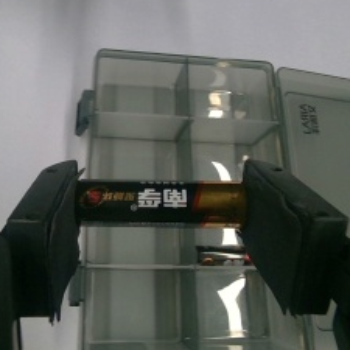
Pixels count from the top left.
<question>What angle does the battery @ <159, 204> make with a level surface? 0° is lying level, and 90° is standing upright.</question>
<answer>6°</answer>
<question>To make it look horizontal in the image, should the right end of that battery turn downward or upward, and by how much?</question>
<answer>turn it 1° up</answer>
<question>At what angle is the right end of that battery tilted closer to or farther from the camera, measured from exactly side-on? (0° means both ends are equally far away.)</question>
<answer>4° farther</answer>
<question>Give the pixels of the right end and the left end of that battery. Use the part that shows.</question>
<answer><245, 205> and <76, 203></answer>
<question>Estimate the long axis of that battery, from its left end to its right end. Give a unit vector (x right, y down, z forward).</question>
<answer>[0.99, 0.01, 0.11]</answer>
